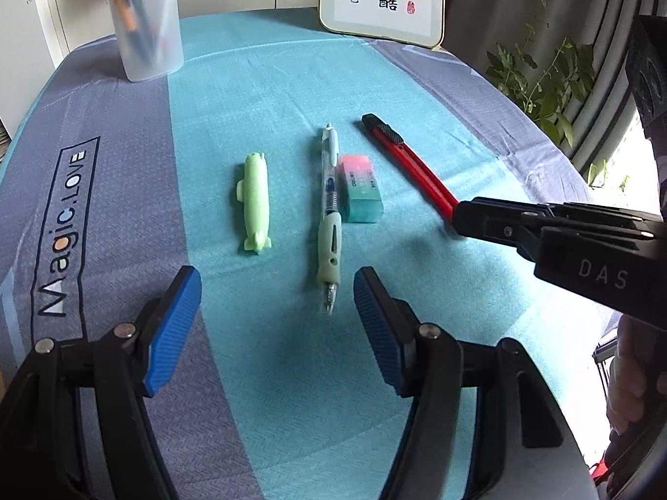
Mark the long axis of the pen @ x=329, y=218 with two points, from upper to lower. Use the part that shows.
x=328, y=124 and x=328, y=313

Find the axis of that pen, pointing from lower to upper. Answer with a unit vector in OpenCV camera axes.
x=0.00, y=-0.86, z=0.52

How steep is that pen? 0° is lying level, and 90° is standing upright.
1 degree

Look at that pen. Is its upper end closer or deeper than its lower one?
deeper

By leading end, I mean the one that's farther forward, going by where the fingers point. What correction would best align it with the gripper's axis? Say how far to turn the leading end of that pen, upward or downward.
turn it downward by 34 degrees

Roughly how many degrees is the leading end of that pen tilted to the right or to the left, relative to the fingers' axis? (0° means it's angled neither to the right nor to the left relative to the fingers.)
to the right by 7 degrees

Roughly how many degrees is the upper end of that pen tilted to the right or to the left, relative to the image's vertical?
0 degrees

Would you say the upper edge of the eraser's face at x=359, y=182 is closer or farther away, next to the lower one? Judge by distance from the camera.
farther away

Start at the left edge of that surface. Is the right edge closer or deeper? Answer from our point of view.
deeper

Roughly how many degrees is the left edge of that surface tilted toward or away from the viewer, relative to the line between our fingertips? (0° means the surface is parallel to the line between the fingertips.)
toward the viewer by 1 degree

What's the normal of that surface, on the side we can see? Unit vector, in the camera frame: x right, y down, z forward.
x=0.17, y=-0.50, z=-0.85

